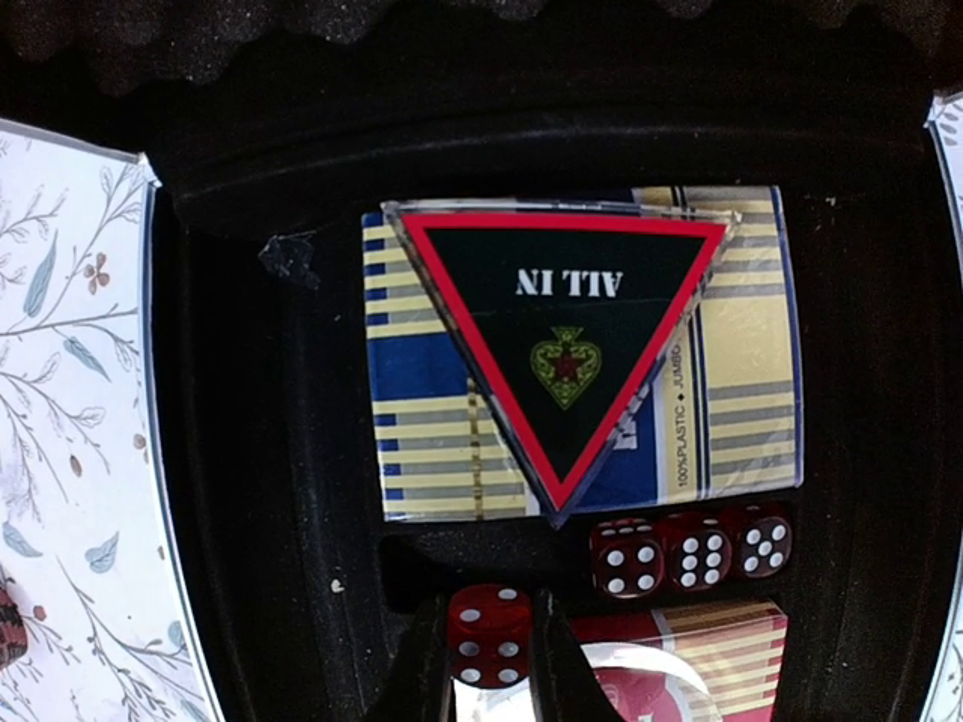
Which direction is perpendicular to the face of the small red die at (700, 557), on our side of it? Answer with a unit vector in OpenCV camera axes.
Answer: x=-0.06, y=-0.05, z=-1.00
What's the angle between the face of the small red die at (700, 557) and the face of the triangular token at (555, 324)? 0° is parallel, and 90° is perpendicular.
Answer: 3 deg
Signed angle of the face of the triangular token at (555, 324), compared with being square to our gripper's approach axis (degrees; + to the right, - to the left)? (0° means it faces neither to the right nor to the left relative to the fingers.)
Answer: -5
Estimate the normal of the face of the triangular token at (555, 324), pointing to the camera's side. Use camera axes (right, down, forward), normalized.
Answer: x=-0.09, y=0.00, z=-1.00
